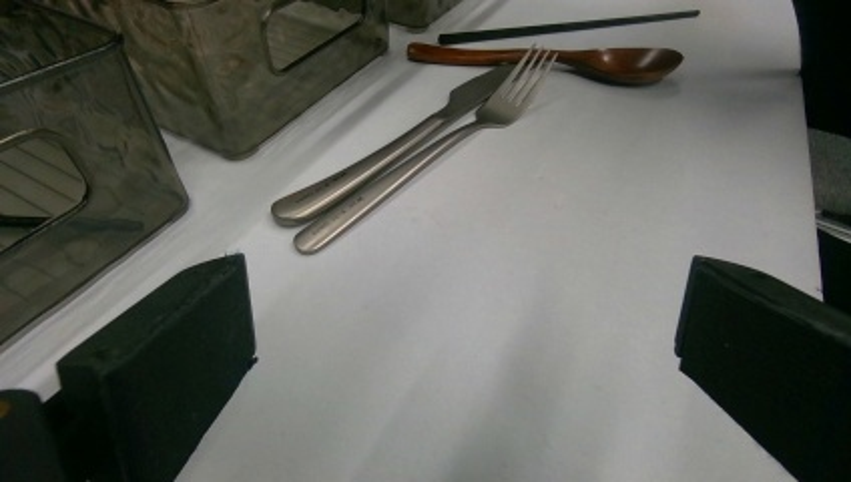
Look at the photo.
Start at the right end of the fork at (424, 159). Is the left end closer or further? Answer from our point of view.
closer

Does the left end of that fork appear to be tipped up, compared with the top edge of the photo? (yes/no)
no

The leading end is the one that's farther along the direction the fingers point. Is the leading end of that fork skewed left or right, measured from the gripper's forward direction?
right

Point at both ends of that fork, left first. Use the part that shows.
(296, 247) and (561, 65)

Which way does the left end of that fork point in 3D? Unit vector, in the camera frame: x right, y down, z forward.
(-0.66, 0.55, -0.51)

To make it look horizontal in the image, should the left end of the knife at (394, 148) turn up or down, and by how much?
turn it up by 34 deg

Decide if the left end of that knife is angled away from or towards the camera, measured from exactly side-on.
towards

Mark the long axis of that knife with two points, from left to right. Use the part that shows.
(280, 227) and (513, 67)

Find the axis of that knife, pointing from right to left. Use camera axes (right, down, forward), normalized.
(-0.63, 0.57, -0.53)

